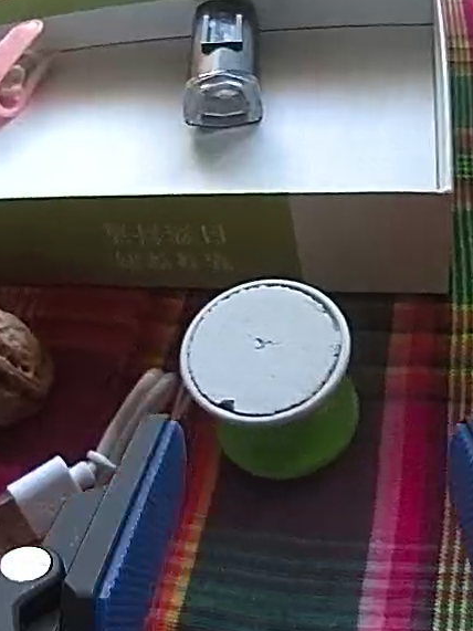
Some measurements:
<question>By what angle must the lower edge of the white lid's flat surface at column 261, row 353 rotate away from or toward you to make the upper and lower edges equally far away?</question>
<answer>turn it away from me by 31 degrees</answer>
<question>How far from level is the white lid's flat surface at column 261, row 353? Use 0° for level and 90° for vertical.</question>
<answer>4 degrees</answer>
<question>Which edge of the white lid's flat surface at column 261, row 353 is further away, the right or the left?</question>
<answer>left</answer>
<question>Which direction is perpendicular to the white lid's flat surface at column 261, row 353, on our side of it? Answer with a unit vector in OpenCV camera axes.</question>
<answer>x=-0.21, y=-0.55, z=-0.81</answer>
